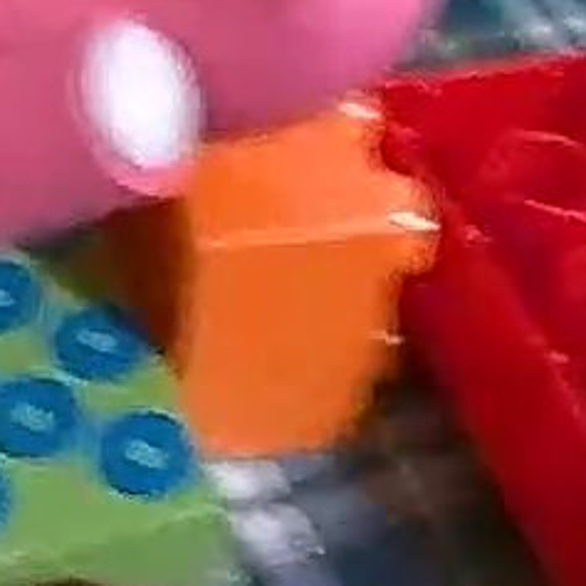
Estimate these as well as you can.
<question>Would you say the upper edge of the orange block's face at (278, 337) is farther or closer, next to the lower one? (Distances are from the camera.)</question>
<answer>Closer</answer>
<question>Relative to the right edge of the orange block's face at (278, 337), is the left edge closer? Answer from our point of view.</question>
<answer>Yep</answer>
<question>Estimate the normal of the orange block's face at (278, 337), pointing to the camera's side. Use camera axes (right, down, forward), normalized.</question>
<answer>[0.37, 0.65, -0.66]</answer>
